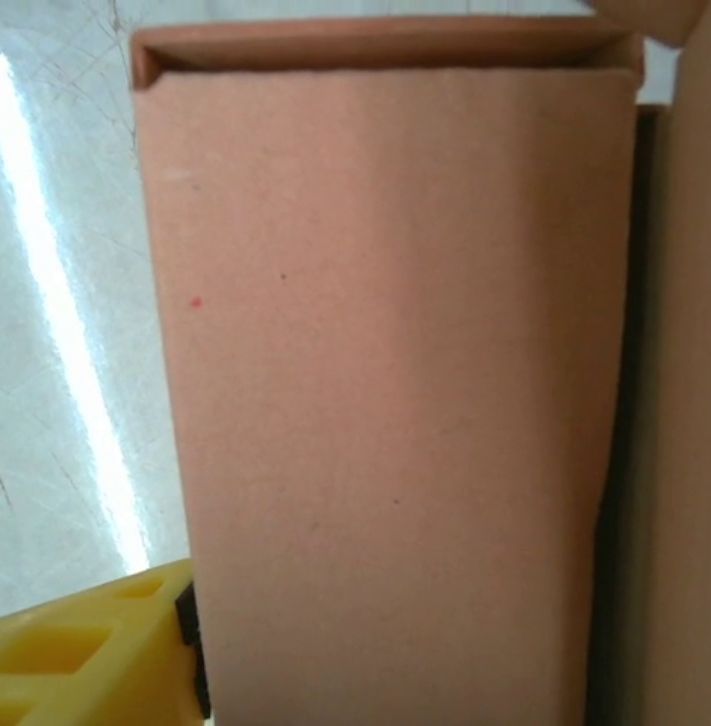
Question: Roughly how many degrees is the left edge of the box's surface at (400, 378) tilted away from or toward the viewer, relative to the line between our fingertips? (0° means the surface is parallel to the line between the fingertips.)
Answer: away by 3°

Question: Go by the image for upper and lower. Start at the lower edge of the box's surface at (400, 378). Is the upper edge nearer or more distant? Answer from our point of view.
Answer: nearer

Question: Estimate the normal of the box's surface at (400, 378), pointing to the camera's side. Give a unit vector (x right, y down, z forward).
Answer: (-0.10, 0.28, -0.96)

